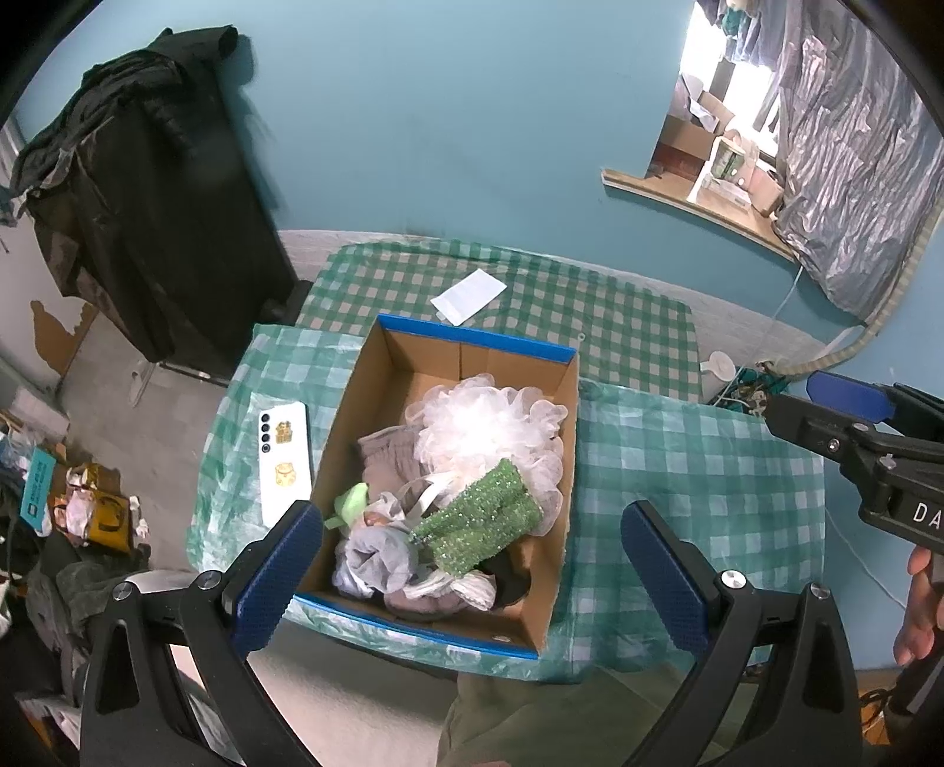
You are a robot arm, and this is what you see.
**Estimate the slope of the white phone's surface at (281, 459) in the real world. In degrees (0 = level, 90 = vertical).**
1 deg

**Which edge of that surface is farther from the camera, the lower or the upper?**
upper

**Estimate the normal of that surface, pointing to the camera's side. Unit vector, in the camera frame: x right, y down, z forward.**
x=0.05, y=-0.47, z=-0.88

